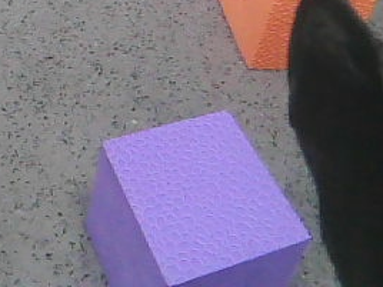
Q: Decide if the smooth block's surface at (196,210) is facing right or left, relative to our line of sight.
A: Right.
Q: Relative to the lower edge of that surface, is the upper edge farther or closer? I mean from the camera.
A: Farther.
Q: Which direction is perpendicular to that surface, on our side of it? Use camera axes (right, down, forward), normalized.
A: [0.21, -0.59, -0.78]
